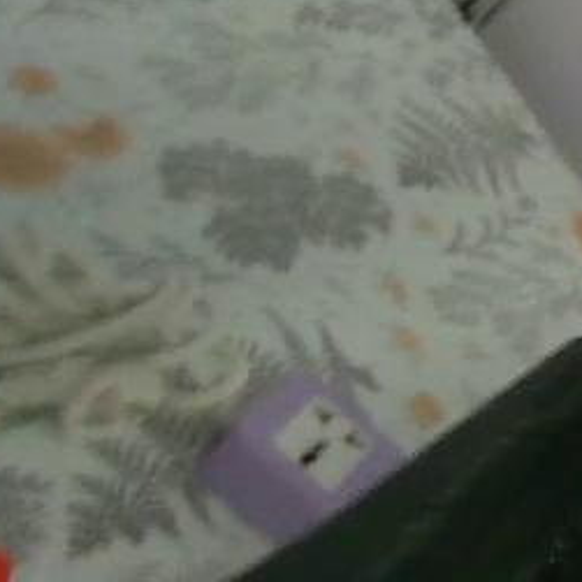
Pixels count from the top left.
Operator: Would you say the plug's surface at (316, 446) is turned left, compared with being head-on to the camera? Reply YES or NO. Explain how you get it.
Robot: Normal (right, down, forward): (0.48, -0.56, -0.68)
Result: NO
